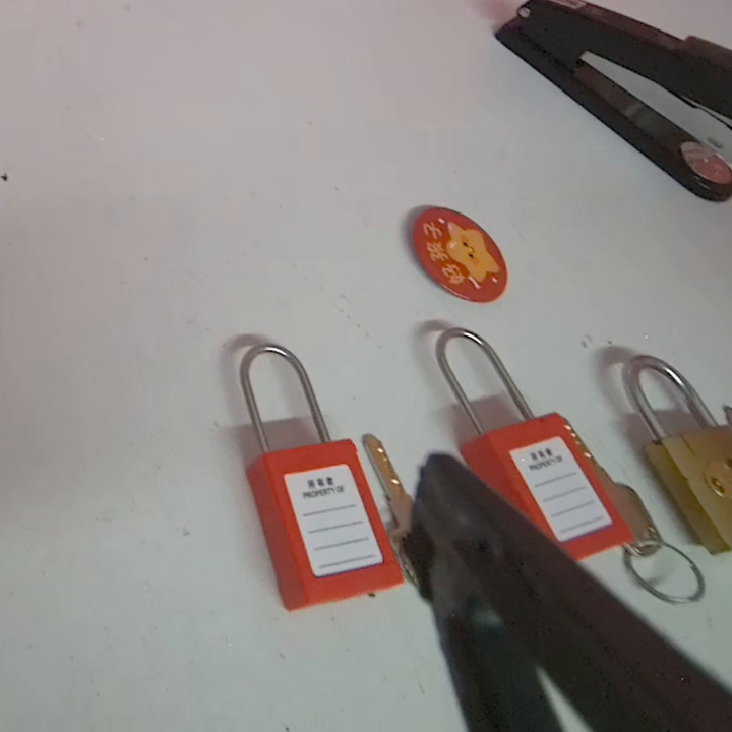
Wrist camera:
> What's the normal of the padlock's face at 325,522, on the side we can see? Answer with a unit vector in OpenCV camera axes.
[0.46, -0.39, -0.80]
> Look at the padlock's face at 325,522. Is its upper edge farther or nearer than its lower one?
Farther.
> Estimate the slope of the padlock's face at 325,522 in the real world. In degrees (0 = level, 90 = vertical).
0 deg.
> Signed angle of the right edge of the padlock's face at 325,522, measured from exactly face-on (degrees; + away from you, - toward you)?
26
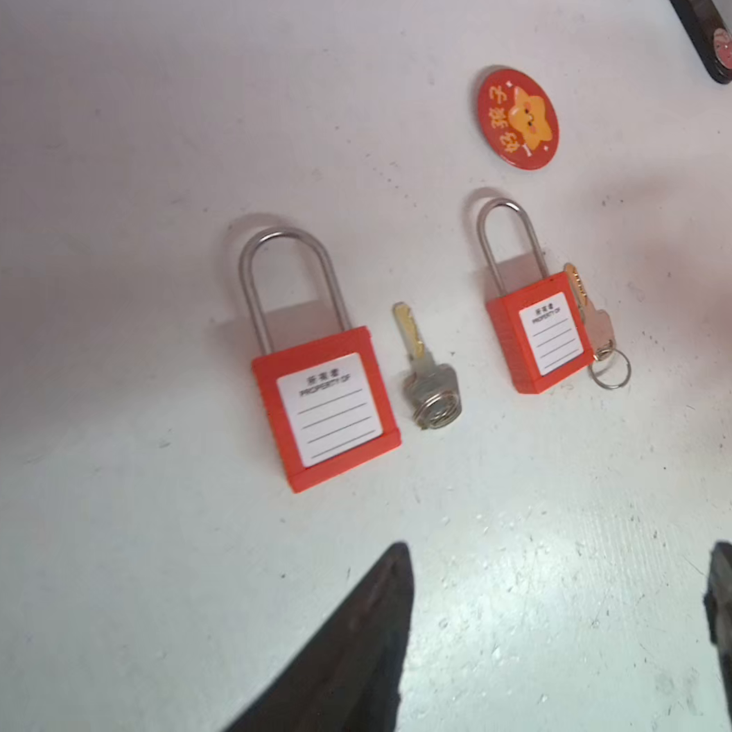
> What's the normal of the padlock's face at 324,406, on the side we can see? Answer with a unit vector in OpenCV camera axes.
[0.20, -0.02, -0.98]
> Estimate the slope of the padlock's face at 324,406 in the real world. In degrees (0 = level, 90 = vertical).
0 deg.
